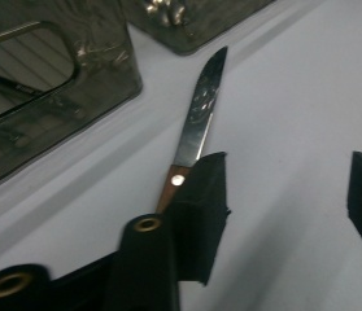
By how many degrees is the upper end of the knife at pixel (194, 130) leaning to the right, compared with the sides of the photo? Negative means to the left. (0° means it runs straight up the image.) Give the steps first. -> Ends: upper (223, 46); lower (165, 213)
Result: 19
